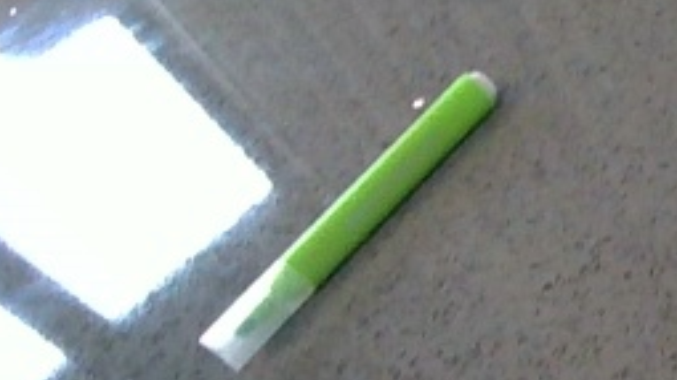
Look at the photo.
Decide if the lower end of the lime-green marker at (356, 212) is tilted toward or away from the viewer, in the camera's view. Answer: toward
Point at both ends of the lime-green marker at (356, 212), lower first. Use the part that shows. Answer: (217, 355) and (486, 78)
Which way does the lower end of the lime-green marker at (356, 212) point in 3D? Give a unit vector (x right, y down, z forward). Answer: [-0.67, 0.72, -0.19]
